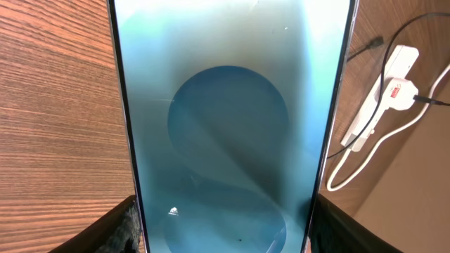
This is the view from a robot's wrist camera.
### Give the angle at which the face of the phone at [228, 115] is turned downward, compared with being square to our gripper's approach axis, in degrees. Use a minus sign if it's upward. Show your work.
Normal (right, down, forward): [0.03, 0.31, -0.95]
Fingers: [0.01, -0.44, 0.90]
Result: -8

